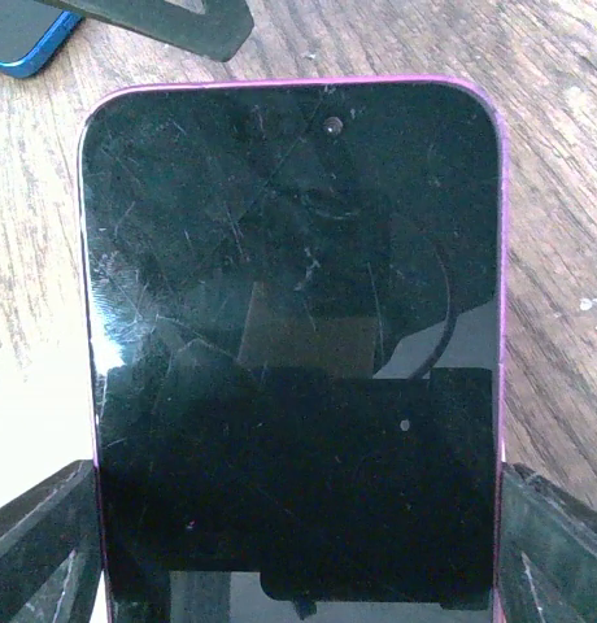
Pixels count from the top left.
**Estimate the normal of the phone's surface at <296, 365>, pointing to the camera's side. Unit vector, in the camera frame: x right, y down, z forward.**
[-0.03, 0.08, -1.00]

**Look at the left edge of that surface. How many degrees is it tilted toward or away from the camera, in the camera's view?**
2 degrees away.

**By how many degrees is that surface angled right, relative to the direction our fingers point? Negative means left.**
-2

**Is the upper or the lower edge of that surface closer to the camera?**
Upper.

